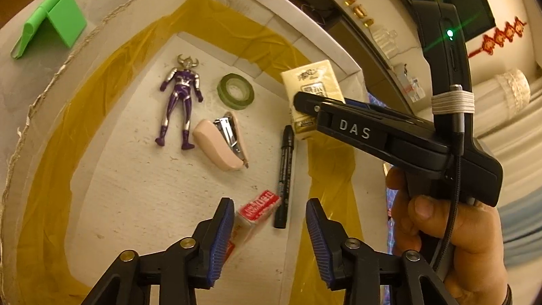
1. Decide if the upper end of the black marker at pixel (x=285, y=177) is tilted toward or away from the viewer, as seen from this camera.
away
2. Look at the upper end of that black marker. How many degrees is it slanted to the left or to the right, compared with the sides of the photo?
4 degrees right
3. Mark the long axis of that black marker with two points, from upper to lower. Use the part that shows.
(x=288, y=124) and (x=280, y=229)
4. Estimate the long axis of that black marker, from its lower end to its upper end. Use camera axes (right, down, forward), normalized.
x=0.09, y=-0.89, z=0.44
